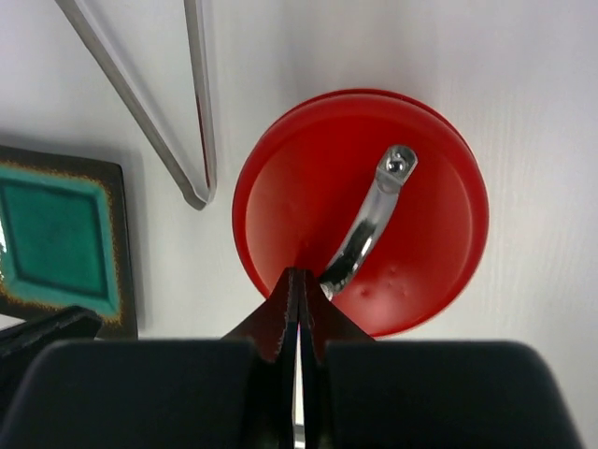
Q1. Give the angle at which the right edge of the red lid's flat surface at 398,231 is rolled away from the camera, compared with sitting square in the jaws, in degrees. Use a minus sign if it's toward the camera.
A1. -5

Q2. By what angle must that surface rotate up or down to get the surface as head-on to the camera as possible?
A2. turn it 21 degrees up

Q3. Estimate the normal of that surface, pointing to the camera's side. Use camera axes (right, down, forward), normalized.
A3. x=-0.10, y=0.33, z=-0.94

